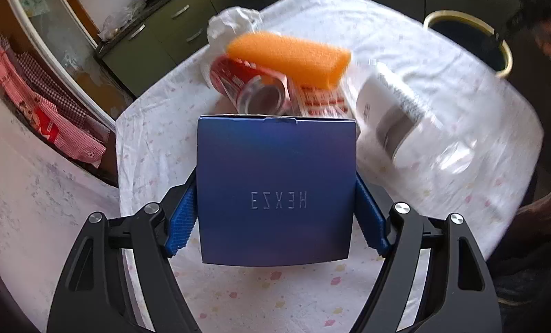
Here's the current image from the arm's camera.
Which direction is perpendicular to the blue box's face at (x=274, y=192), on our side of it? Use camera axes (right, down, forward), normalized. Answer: [0.08, 0.13, -0.99]
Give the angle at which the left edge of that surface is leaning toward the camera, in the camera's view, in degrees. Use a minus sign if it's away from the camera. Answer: 5
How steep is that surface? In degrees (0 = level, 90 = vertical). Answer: 39 deg
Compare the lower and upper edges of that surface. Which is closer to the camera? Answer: upper
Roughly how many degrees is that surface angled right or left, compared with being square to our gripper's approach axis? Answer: 4 deg right
